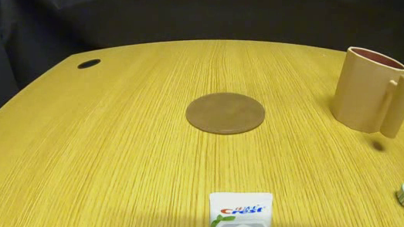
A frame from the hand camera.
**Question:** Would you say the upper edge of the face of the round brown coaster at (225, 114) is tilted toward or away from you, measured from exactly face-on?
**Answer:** away

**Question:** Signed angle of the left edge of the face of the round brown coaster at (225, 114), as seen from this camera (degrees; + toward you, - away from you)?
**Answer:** 0

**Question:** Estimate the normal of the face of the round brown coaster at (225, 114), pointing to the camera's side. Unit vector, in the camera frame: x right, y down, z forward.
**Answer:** (-0.06, -0.83, -0.56)

